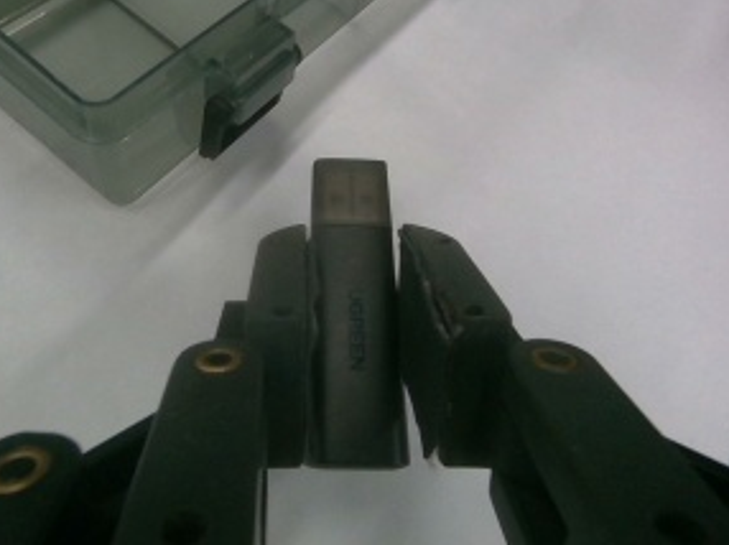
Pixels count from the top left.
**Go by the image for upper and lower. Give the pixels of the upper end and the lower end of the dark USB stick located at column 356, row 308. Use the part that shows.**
column 351, row 159 and column 361, row 467

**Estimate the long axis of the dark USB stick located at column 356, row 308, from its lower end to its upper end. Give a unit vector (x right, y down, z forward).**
x=-0.04, y=-0.92, z=0.39

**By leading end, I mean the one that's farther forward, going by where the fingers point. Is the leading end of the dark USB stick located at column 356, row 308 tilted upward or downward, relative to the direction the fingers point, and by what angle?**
Up by 46°

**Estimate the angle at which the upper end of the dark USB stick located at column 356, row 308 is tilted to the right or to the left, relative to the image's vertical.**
Left by 2°

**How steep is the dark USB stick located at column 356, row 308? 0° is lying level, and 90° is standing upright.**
1°

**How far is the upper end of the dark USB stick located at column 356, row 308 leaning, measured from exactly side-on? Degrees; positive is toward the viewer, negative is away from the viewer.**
-20

